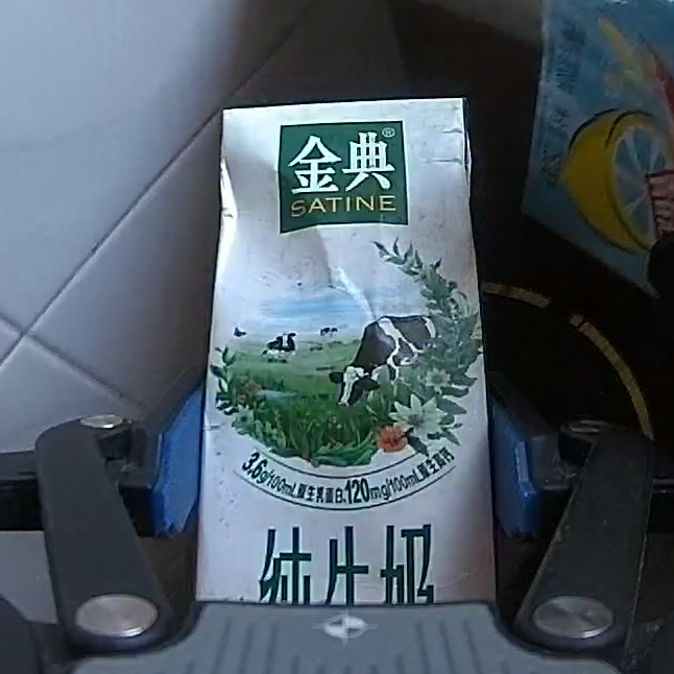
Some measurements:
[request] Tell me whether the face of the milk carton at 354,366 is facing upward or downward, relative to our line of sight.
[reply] upward
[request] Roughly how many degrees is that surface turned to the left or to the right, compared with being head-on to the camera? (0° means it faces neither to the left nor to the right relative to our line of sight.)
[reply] to the left by 6°
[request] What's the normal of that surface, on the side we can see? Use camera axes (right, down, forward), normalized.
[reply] (-0.12, -0.27, -0.95)
